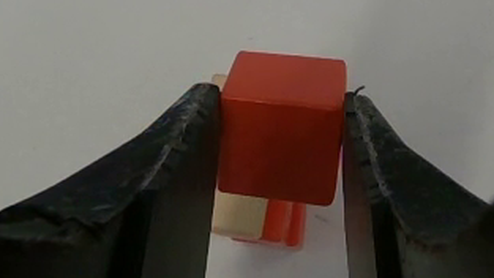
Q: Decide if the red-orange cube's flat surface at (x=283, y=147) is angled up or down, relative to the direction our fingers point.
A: up
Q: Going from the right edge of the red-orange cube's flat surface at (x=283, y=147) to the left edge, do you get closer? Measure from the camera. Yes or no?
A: no
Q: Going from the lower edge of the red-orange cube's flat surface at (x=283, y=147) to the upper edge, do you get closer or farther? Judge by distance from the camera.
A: closer
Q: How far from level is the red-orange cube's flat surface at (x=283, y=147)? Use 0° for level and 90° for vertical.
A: 45 deg
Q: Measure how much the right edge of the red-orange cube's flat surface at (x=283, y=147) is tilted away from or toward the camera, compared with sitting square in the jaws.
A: toward by 5 deg
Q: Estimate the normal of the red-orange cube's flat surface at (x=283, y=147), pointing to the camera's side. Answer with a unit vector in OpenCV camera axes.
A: (-0.17, 0.53, -0.83)
